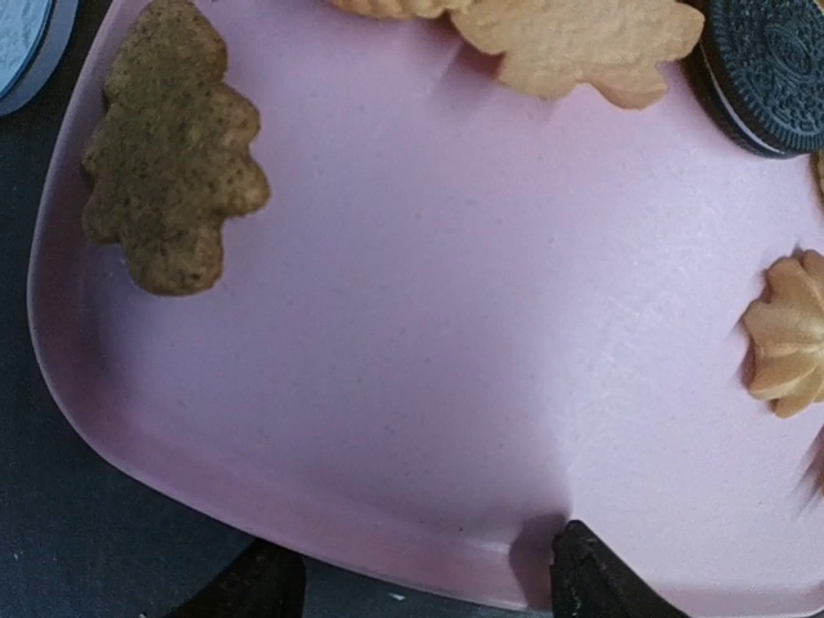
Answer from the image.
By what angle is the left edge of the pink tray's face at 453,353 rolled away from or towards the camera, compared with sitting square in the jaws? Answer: towards by 3 degrees
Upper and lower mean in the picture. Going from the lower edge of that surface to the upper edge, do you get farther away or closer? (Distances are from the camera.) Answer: closer
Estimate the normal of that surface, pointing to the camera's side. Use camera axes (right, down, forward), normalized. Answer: (0.01, 0.21, -0.98)
